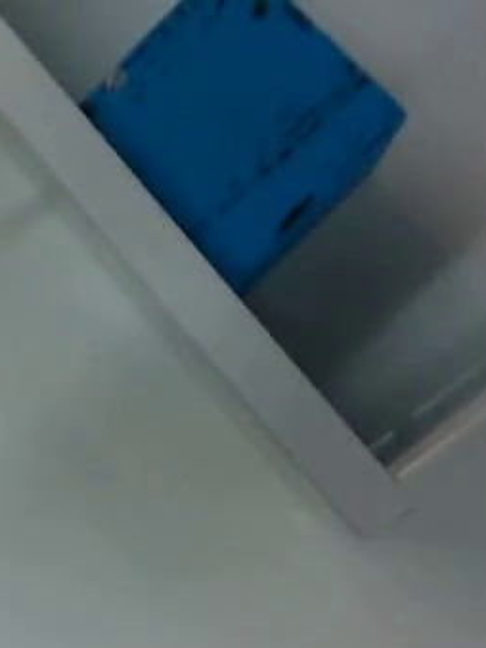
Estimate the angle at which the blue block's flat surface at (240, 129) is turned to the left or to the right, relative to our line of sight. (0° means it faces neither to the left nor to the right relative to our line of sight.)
6° to the right
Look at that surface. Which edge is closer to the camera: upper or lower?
the lower edge
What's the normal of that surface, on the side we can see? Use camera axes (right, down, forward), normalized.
(0.12, -0.19, -0.97)
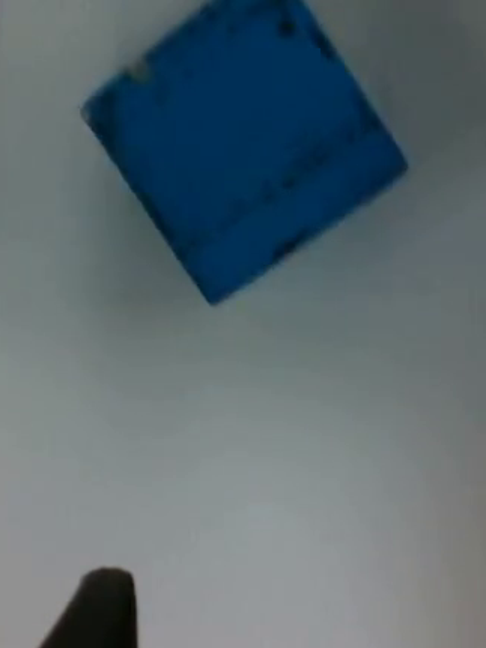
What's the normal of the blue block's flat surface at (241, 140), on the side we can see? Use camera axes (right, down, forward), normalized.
(-0.05, 0.08, -1.00)
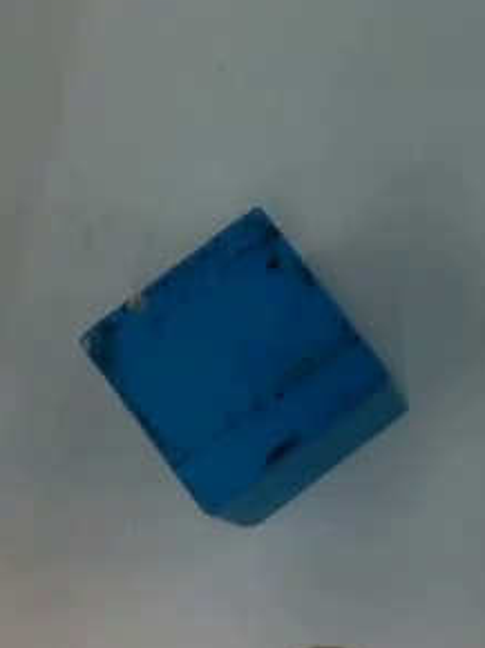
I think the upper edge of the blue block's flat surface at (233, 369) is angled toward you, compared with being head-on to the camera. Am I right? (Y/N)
N
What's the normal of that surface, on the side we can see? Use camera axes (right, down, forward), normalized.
(-0.18, -0.22, -0.96)
